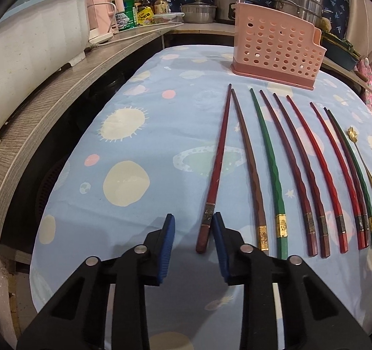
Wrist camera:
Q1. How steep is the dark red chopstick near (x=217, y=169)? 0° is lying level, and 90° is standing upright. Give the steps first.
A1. Ends: upper (x=230, y=84); lower (x=199, y=253)
Axis, lower to upper (right, down, forward): [0.25, -0.83, 0.49]
Up: [-0.07, -0.52, -0.85]
Result: 0°

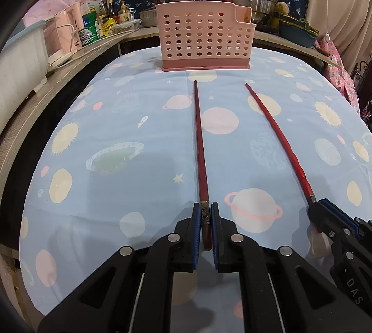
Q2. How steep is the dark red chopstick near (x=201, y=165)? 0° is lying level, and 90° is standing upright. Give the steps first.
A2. Ends: lower (x=208, y=249); upper (x=195, y=80)
Axis, upper to lower (right, down, forward): [0.01, 0.84, -0.54]
Up: [-0.08, -0.52, -0.85]
Result: 1°

